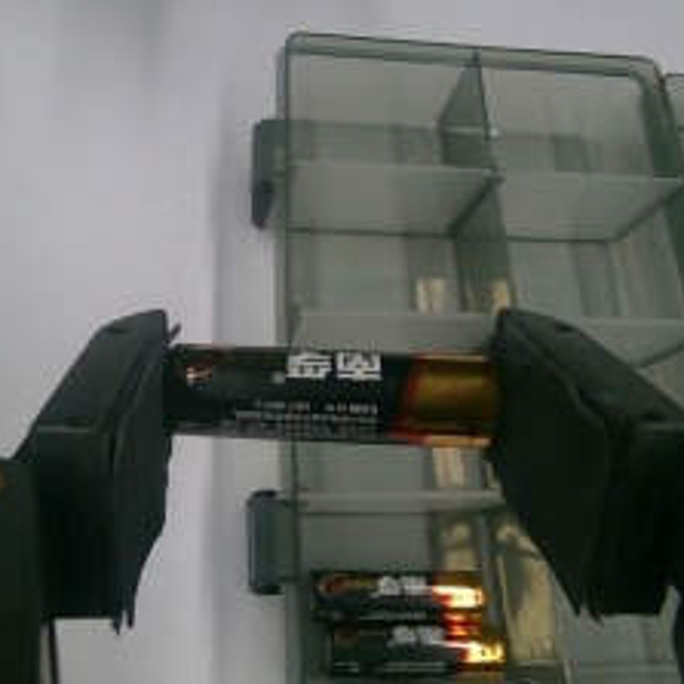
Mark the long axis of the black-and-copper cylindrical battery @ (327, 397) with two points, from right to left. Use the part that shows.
(495, 404) and (165, 391)
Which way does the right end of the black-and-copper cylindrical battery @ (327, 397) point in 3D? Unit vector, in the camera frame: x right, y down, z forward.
x=1.00, y=0.03, z=0.03
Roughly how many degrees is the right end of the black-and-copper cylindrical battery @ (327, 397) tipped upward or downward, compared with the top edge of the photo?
2° downward.
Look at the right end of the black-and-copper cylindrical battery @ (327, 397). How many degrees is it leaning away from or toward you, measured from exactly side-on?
1° away from me.
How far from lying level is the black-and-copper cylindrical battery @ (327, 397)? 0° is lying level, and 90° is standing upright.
9°.
